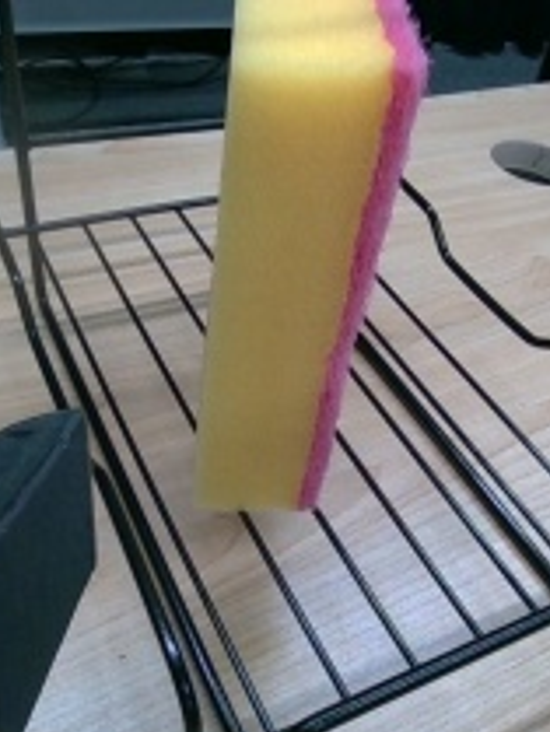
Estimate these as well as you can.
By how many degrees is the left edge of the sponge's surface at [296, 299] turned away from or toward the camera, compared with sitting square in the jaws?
8 degrees away

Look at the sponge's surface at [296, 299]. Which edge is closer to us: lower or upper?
upper

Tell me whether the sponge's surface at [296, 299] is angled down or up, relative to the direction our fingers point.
down

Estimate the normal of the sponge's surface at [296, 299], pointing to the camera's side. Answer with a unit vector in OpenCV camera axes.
x=-0.12, y=0.64, z=-0.76

